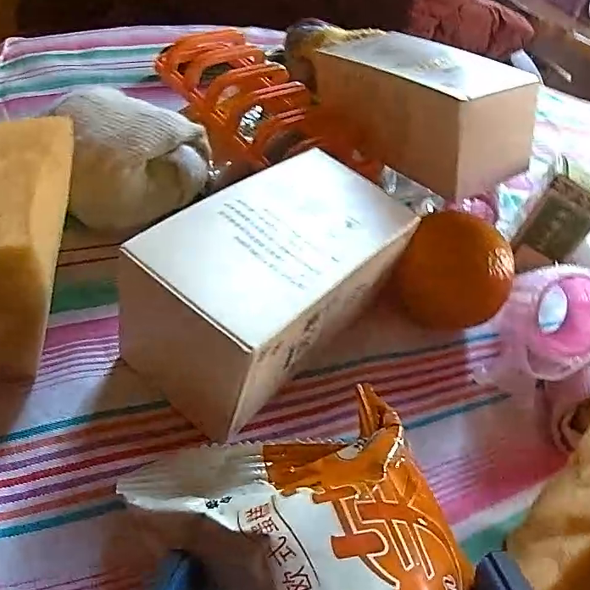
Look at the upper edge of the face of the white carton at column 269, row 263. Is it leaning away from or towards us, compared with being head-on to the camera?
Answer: away
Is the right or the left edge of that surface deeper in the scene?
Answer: right
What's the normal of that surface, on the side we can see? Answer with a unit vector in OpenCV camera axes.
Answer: x=0.27, y=-0.65, z=-0.71
